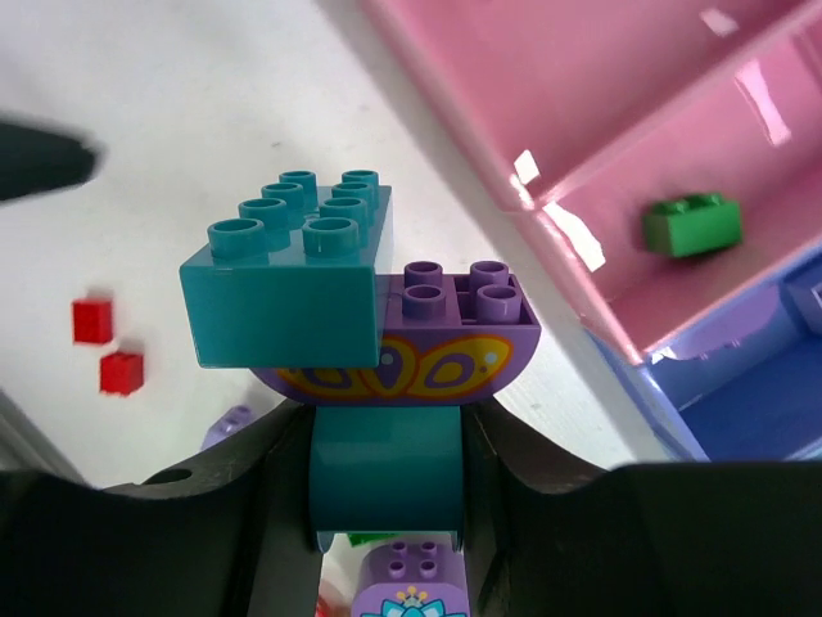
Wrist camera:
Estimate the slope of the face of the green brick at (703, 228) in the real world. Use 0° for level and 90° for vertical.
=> 1 degree
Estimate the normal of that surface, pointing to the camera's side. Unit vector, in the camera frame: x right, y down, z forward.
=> x=-0.04, y=0.18, z=-0.98
